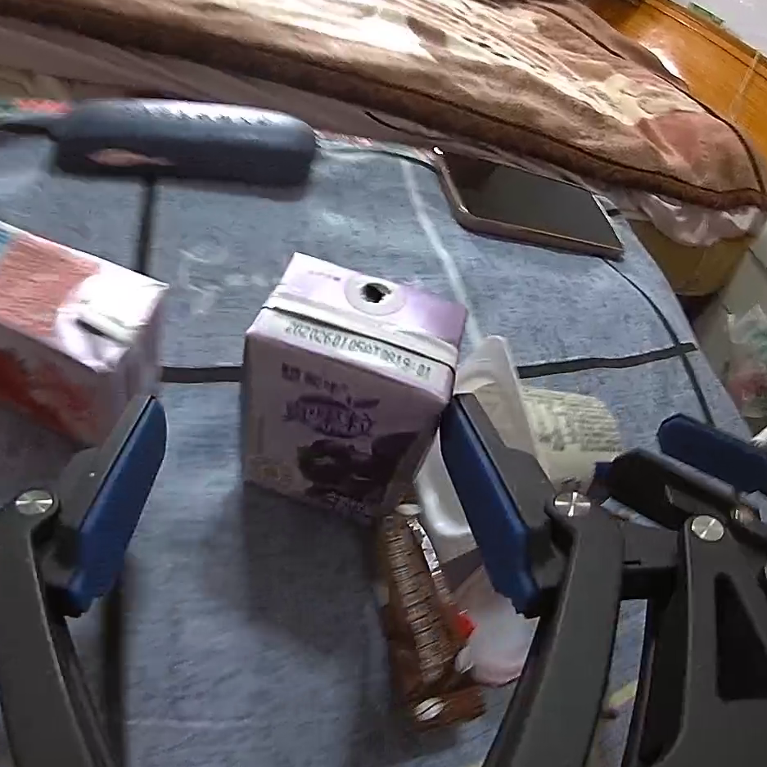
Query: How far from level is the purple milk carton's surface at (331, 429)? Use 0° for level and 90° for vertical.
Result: 85 degrees
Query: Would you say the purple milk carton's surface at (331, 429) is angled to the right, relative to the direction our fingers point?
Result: No
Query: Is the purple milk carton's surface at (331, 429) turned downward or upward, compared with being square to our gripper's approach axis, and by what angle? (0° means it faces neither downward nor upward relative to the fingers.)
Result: 20 degrees down
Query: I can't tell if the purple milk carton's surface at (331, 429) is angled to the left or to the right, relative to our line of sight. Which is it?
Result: Left
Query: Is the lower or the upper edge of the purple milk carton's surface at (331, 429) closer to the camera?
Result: Upper
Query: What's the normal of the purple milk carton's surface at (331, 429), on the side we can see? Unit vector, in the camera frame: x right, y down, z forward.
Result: (-0.15, 0.71, -0.69)
